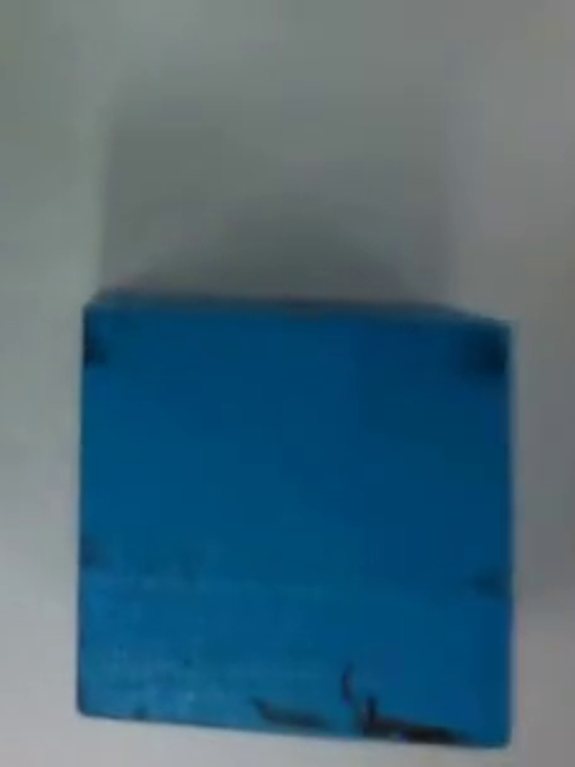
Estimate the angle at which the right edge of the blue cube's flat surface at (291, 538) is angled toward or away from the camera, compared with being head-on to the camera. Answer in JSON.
{"direction": "away", "degrees": 4}
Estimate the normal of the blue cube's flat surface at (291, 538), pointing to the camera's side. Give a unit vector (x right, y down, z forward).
[0.06, 0.02, -1.00]
